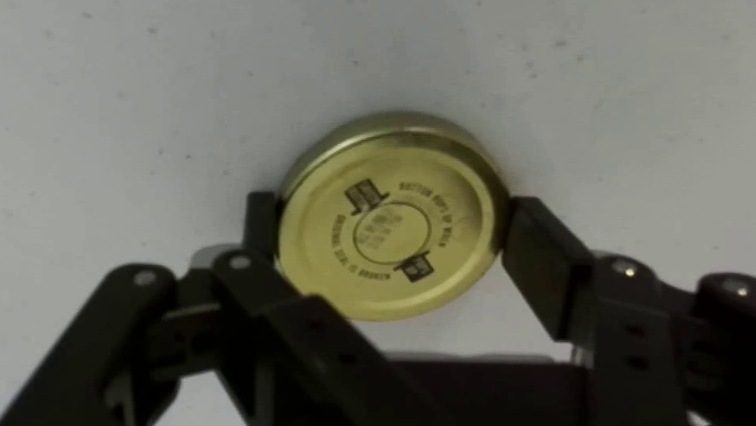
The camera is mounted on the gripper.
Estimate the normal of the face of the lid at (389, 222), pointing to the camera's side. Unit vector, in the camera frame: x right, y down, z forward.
x=0.16, y=0.58, z=-0.80

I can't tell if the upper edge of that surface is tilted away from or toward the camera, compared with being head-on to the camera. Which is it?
toward the camera

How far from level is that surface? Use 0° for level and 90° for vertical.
1°

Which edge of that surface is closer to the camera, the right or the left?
the left edge

